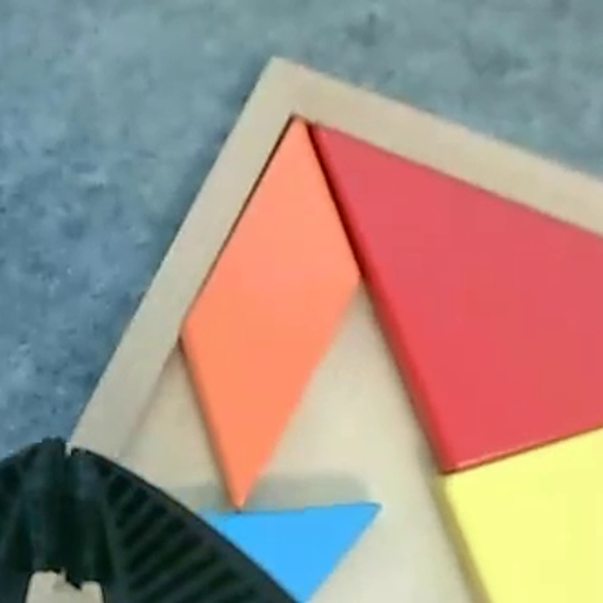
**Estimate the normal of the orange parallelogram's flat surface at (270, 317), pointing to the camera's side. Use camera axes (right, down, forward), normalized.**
(0.03, -0.24, -0.97)

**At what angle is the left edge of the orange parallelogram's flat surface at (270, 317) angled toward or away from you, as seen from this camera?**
0°.

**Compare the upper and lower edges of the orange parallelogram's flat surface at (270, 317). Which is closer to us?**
The lower edge.

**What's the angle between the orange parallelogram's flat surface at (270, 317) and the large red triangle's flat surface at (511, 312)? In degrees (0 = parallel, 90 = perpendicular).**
1°.

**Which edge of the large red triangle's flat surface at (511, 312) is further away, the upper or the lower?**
The upper edge.

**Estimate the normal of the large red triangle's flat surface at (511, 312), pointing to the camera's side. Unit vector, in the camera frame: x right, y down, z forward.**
(0.06, -0.23, -0.97)

